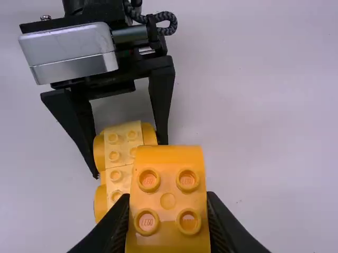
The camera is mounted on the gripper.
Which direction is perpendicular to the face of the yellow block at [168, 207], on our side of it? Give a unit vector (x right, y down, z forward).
[0.00, -0.48, -0.88]
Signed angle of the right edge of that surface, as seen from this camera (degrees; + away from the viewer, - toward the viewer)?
0
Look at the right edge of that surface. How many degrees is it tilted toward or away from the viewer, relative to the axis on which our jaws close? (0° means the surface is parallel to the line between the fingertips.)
Away by 1°
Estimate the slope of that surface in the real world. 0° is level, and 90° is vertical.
2°
